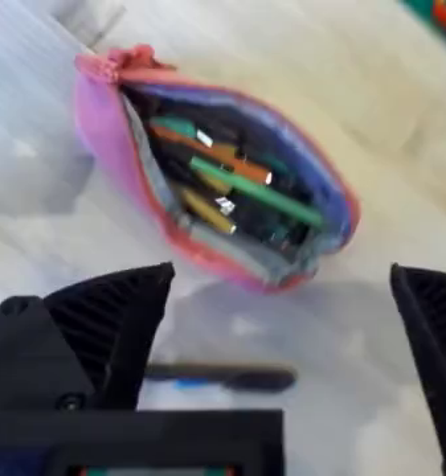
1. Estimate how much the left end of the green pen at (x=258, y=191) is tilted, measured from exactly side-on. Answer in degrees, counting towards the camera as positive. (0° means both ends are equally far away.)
8
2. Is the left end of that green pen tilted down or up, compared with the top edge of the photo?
up
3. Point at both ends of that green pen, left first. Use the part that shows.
(x=191, y=160) and (x=324, y=222)
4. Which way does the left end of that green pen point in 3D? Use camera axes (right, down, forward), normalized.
[-0.91, -0.40, -0.10]
